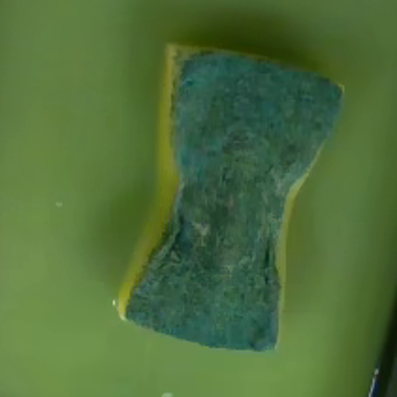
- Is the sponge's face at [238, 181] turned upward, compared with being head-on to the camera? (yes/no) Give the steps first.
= Normal (right, down, forward): [0.01, 0.17, -0.99]
Result: no
